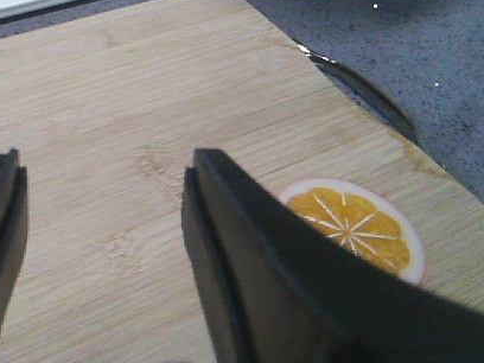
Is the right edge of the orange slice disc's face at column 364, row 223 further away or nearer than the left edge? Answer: Further away
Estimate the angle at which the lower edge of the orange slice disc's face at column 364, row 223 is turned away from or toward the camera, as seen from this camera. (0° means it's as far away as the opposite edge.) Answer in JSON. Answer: {"direction": "toward", "degrees": 39}
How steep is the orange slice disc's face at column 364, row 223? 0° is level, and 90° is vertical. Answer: 1 degree
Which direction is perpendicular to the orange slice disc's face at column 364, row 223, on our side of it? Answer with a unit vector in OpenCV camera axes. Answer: x=0.17, y=-0.64, z=-0.75
